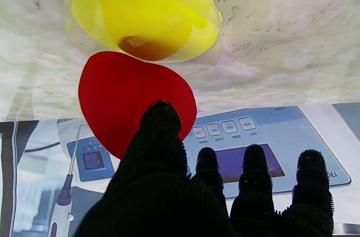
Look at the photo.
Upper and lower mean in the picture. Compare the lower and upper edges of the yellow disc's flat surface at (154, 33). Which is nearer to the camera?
Upper.
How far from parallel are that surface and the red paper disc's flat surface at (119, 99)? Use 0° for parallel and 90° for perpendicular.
86°.
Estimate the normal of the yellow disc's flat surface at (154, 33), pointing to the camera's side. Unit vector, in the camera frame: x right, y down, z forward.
(-0.01, 0.98, -0.18)
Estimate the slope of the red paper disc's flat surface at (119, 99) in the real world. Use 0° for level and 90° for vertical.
85°.
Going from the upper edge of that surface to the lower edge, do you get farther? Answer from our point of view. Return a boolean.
False
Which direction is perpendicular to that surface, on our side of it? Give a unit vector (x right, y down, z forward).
(0.36, -0.09, -0.93)
